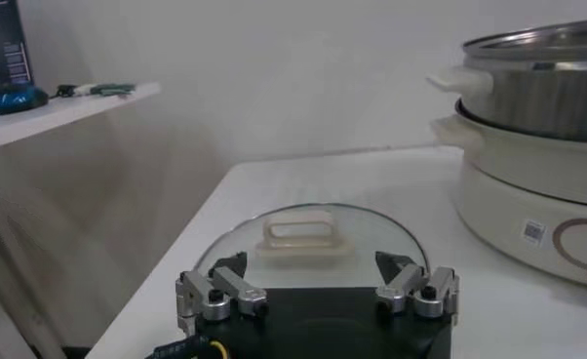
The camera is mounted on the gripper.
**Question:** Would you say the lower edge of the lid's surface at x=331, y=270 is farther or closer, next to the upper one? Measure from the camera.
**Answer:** closer

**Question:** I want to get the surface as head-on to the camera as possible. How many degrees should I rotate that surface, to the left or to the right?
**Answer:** turn it to the right by 7°

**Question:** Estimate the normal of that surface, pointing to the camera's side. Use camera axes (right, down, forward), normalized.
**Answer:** x=-0.15, y=-0.90, z=-0.41

